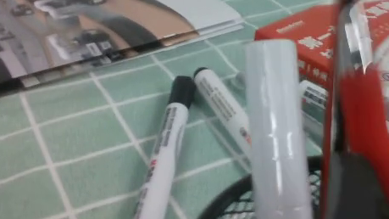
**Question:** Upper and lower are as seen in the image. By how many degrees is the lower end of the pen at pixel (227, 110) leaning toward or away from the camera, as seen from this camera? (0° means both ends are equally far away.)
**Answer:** 47° toward

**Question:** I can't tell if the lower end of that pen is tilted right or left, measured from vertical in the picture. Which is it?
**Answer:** right

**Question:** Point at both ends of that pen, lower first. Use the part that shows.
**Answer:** (254, 153) and (200, 67)

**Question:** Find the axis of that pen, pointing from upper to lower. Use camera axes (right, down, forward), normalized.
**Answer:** x=0.32, y=0.58, z=-0.75

